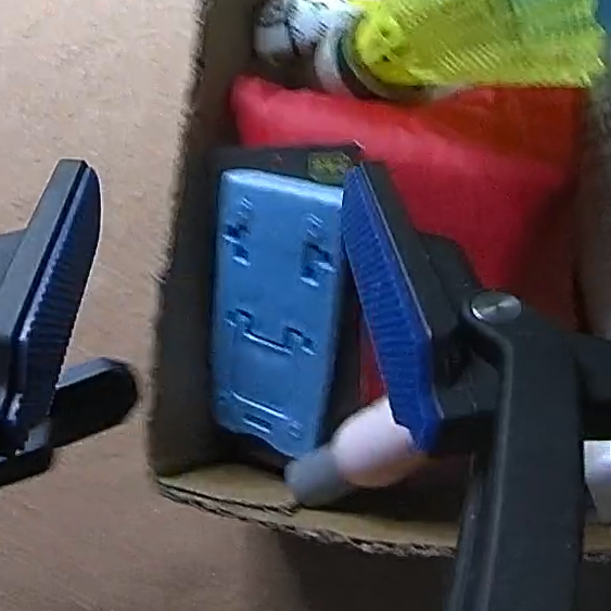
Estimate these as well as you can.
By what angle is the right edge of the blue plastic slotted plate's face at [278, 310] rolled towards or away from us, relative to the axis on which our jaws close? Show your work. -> Normal (right, down, forward): [-0.55, 0.22, -0.80]
Line between the fingertips: [0.99, -0.03, 0.13]
Result: 41° towards us.
